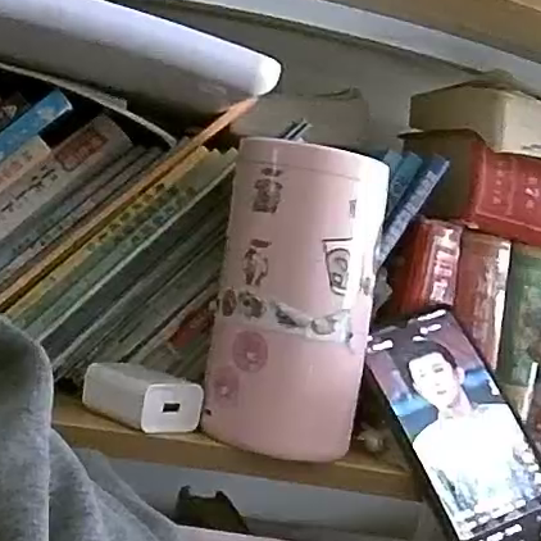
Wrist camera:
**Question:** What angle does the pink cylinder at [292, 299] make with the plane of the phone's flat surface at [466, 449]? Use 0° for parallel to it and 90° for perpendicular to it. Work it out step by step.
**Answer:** Ends: lower [266, 454]; upper [312, 143]
Axis, upper to lower (right, down, forward): (-0.16, 0.99, 0.00)
Other normal: (0.04, -0.59, -0.81)
Result: 36°

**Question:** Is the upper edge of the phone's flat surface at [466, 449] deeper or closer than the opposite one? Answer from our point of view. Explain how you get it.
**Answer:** Normal (right, down, forward): (0.04, -0.59, -0.81)
Result: deeper

